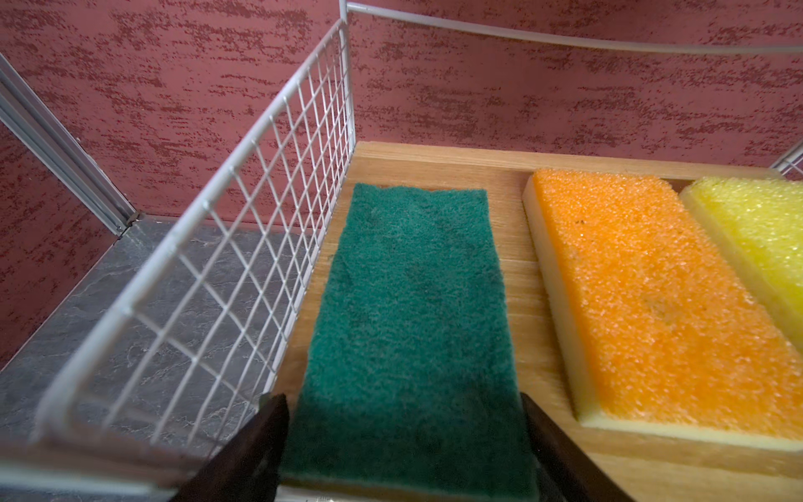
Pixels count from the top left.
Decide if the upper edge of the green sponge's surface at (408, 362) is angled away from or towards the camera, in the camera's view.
away

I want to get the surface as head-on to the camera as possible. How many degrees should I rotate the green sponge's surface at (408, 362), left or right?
turn it 2 degrees left

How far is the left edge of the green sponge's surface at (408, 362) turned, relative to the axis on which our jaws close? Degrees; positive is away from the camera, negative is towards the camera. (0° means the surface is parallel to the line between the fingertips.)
0

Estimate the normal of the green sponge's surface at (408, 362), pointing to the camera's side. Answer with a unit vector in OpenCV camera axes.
x=0.01, y=-0.63, z=-0.77

